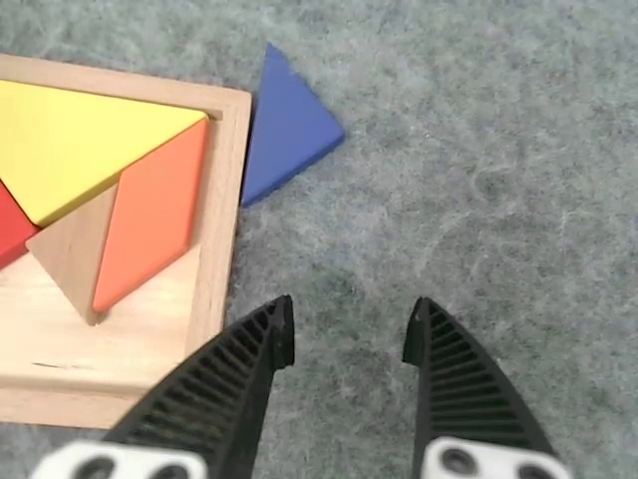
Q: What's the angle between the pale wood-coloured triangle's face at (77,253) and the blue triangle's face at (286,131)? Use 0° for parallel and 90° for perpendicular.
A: 3°.
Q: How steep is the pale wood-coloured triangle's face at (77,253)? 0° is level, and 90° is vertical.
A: 1°.
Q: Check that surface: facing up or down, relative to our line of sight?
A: Up.
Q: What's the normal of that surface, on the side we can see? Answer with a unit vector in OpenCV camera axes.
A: (0.15, -0.21, -0.97)
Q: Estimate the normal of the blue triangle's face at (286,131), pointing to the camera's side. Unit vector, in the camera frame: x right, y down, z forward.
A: (0.10, -0.21, -0.97)
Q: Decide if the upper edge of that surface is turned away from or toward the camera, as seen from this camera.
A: Away.
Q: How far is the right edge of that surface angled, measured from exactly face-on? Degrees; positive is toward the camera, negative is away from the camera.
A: -2
